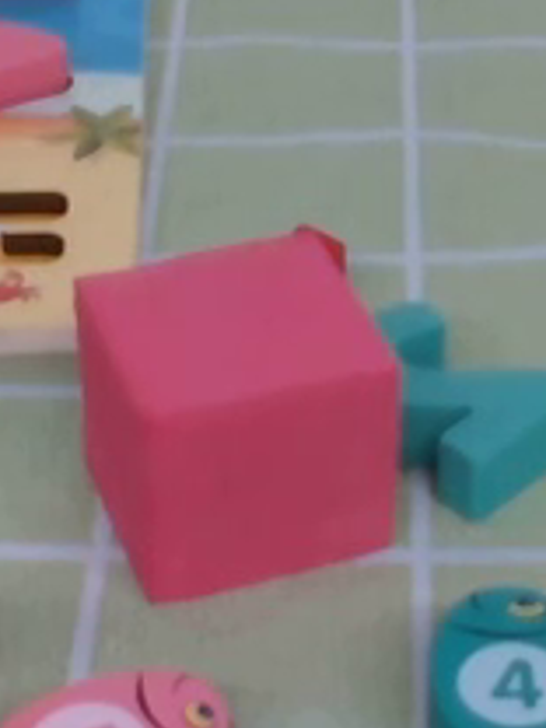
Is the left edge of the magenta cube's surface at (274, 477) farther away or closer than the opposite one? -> Closer.
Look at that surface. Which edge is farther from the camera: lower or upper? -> Lower.
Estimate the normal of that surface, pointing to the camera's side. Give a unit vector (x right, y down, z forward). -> x=0.32, y=0.62, z=-0.72
